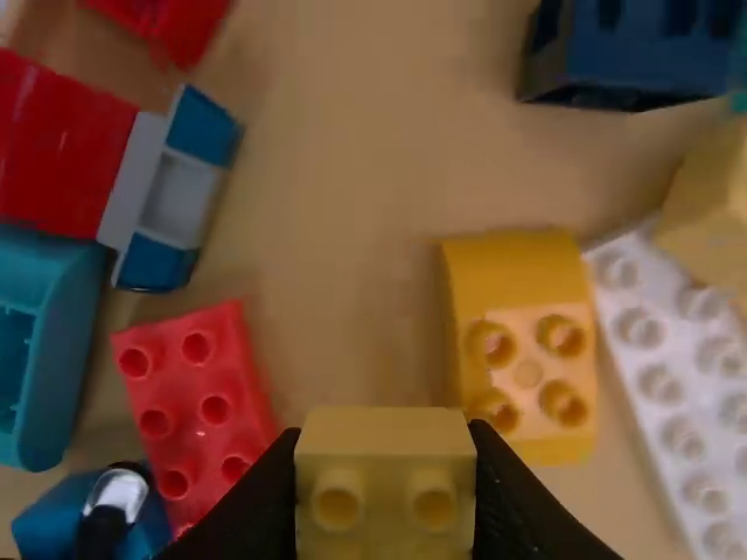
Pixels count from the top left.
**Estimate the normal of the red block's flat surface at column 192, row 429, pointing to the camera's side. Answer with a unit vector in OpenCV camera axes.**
(-0.02, 0.07, -1.00)

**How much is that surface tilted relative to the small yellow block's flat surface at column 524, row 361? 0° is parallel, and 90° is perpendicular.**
4°.

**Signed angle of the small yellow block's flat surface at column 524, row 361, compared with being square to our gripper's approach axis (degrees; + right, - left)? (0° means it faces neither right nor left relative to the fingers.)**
3

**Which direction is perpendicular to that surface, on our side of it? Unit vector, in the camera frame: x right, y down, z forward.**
(0.02, 0.02, -1.00)

